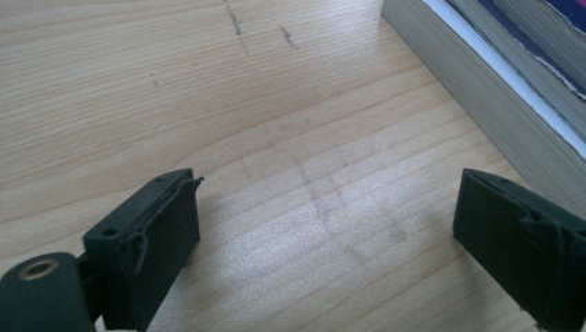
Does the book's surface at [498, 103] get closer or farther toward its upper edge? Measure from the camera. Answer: closer
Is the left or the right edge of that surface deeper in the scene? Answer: the left edge
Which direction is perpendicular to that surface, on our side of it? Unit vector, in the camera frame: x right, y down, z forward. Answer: (-0.91, 0.35, -0.22)
